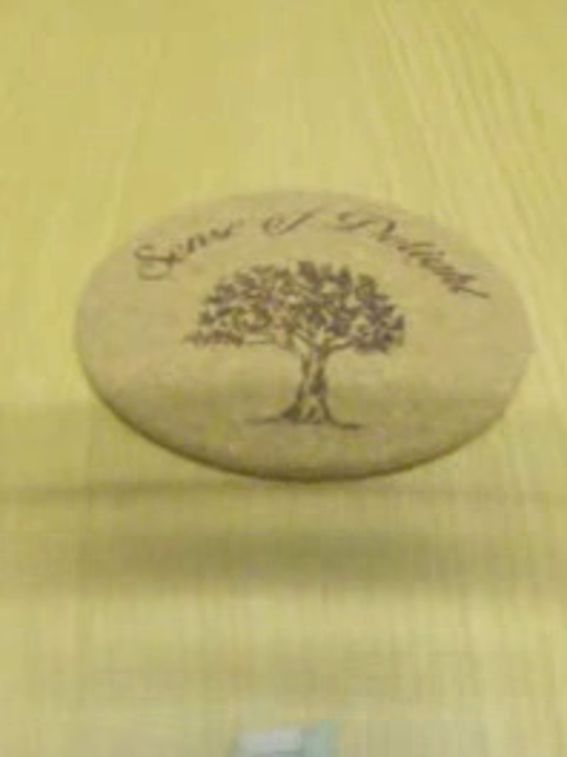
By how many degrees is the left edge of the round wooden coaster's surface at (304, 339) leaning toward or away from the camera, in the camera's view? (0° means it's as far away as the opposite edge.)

6 deg toward the camera

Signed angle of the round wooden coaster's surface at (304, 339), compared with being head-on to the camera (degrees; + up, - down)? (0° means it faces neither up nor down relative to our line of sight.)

43

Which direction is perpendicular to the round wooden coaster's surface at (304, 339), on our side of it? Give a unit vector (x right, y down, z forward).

[0.05, -0.64, -0.76]

